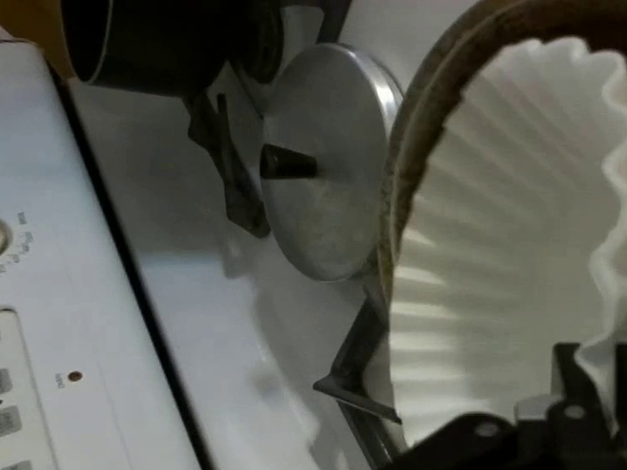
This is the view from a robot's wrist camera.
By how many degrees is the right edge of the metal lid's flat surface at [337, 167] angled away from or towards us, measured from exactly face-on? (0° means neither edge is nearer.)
Towards by 53°
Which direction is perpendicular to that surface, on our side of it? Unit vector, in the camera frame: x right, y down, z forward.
(-0.82, 0.01, -0.57)
